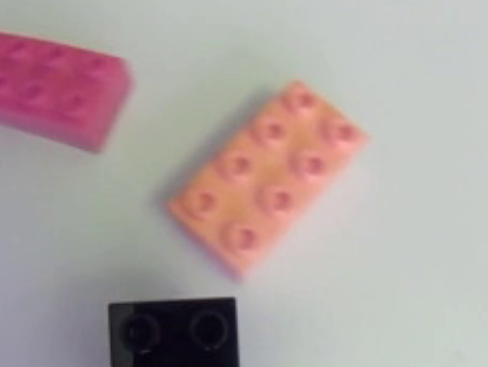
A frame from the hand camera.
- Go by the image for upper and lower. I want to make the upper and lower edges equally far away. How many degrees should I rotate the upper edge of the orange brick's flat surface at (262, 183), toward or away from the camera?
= turn it toward the camera by 20°
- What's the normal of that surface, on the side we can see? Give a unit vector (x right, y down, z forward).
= x=0.04, y=-0.34, z=-0.94
